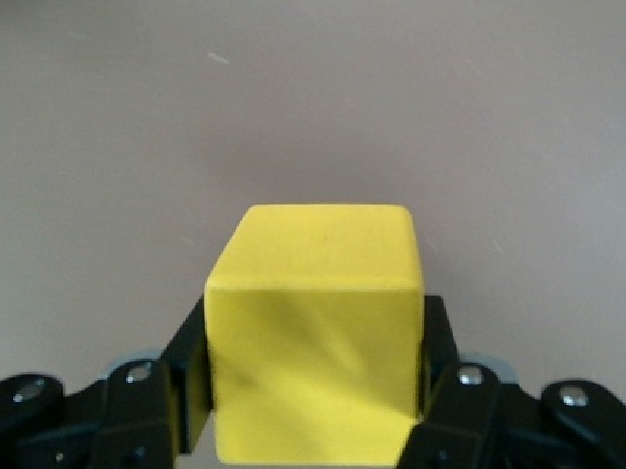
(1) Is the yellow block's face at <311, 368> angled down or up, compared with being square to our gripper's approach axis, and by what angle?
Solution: Down by 1 degree
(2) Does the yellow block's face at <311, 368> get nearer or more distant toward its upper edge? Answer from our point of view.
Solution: Nearer
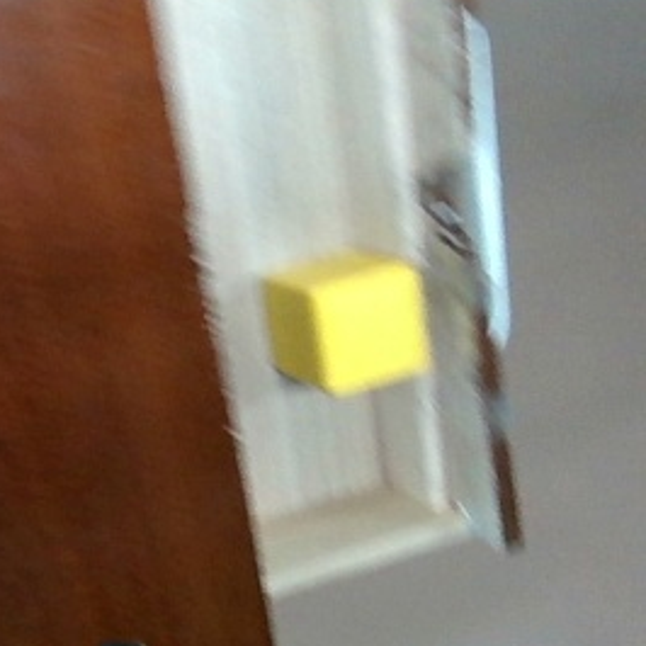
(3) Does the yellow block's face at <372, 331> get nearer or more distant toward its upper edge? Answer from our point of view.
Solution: Nearer
